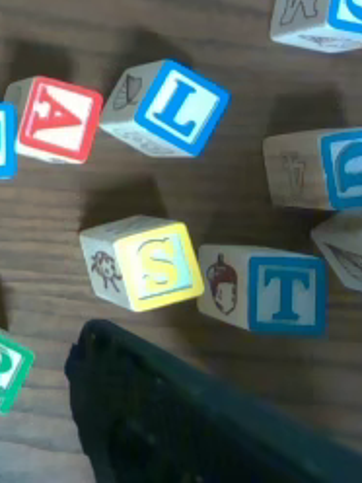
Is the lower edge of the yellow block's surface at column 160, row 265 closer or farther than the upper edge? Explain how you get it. Normal (right, down, forward): [0.52, 0.12, -0.84]
Result: farther
